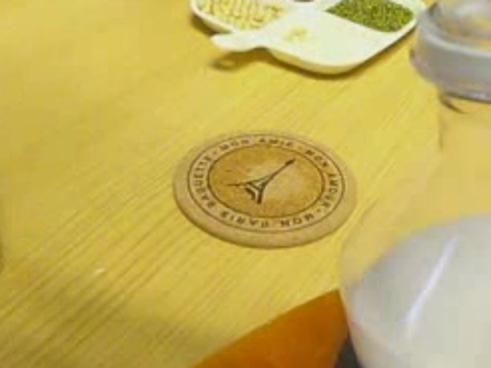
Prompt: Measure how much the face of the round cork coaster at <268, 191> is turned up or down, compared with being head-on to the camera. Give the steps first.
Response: Normal (right, down, forward): (-0.08, -0.73, -0.68)
Result: Up by 46 degrees

